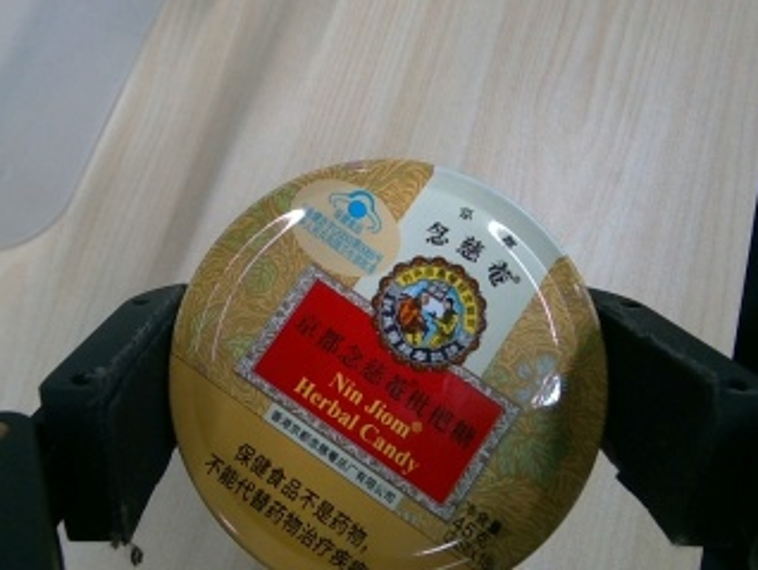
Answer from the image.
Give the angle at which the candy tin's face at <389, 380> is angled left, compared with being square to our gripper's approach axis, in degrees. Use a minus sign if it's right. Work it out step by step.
Normal (right, down, forward): x=0.09, y=-0.08, z=-0.99
Fingers: x=-0.09, y=-0.30, z=0.95
Result: 0
